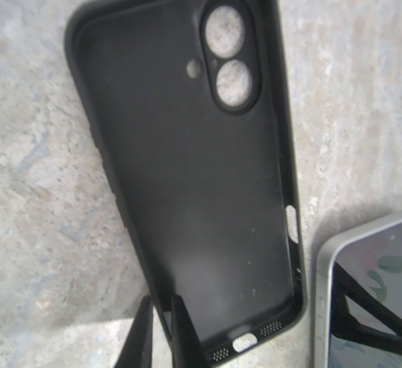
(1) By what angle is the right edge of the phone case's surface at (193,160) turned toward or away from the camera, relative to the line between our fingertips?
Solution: away by 12°
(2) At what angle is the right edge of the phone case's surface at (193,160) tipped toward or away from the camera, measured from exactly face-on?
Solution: away by 22°
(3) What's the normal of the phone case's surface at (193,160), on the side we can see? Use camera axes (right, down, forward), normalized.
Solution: [0.40, 0.16, -0.90]
